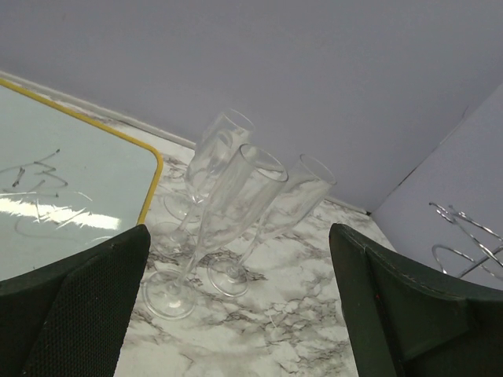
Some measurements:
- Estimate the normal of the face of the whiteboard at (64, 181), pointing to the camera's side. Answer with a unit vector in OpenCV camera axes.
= [0.52, -0.27, -0.81]
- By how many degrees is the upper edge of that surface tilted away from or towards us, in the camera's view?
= 17 degrees away
